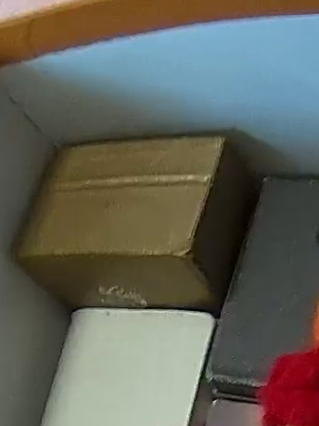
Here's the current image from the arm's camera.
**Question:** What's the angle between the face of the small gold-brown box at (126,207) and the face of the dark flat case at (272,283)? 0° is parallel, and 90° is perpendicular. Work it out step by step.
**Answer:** Normal (right, down, forward): x=-0.42, y=-0.52, z=-0.74
Other normal: x=-0.42, y=-0.52, z=-0.75
Result: 1°.

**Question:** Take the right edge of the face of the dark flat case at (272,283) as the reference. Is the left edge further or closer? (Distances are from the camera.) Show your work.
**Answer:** Normal (right, down, forward): x=-0.42, y=-0.52, z=-0.75
Result: Further.

